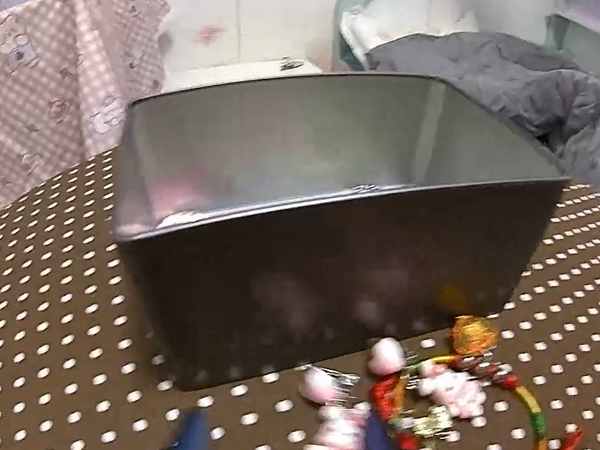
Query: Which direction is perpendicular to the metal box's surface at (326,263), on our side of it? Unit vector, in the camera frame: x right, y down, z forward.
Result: (0.30, 0.60, -0.75)
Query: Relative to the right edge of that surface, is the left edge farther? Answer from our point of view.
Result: nope
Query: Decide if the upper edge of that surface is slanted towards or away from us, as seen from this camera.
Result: towards us
